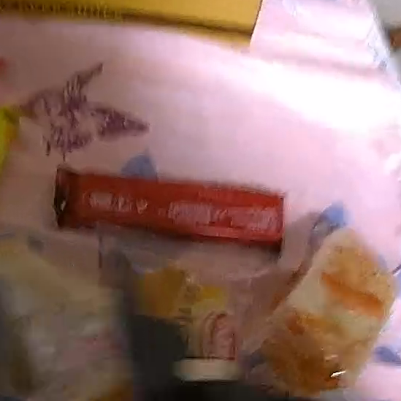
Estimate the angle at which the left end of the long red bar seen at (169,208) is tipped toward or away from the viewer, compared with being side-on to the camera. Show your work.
Ends: left (53,194); right (284,221)
Axis, right to left (right, down, forward): (-0.99, -0.11, -0.13)
Result: 4° toward the viewer
